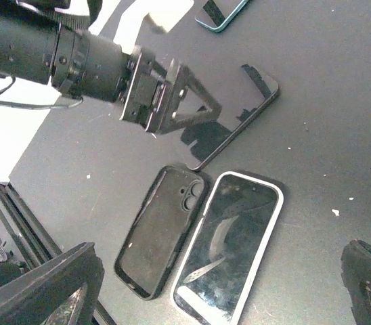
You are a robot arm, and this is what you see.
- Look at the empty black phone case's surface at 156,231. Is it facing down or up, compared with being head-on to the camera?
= Up.
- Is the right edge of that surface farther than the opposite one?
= Nope.
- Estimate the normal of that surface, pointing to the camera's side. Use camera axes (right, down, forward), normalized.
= x=-0.55, y=-0.35, z=-0.76
